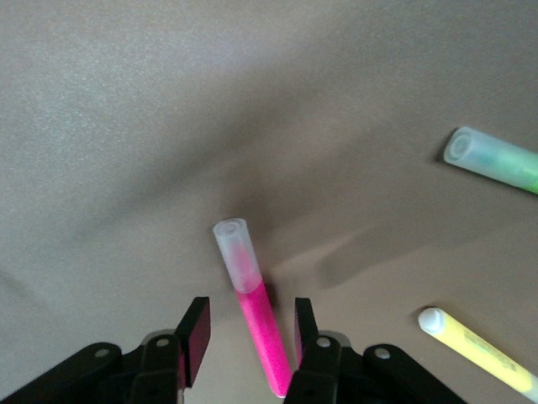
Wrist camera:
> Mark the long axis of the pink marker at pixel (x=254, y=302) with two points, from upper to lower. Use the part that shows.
(x=225, y=220) and (x=286, y=395)
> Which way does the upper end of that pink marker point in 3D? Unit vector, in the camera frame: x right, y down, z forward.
[-0.23, -0.86, -0.45]
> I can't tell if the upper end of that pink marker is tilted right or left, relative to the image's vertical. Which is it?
left
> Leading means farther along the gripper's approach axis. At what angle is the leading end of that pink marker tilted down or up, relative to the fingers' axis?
67 degrees down
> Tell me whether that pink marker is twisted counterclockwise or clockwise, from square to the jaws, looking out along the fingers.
counterclockwise
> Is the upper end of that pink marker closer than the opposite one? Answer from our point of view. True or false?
true
